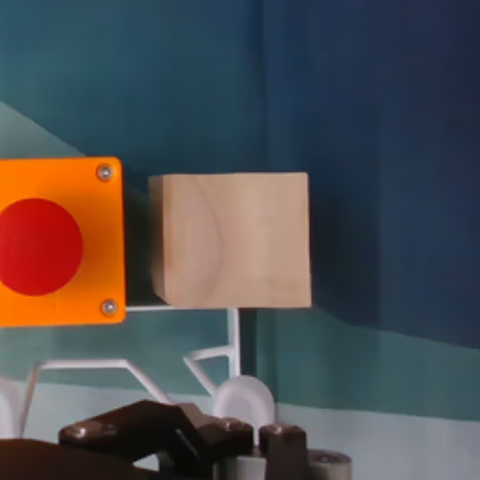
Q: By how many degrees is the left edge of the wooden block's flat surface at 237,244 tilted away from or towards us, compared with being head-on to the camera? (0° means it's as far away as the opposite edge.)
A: towards by 7 degrees
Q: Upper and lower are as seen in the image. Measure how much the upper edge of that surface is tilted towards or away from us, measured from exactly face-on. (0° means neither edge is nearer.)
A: towards by 7 degrees
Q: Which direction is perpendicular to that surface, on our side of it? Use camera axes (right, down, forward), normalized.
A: [0.13, 0.12, -0.98]
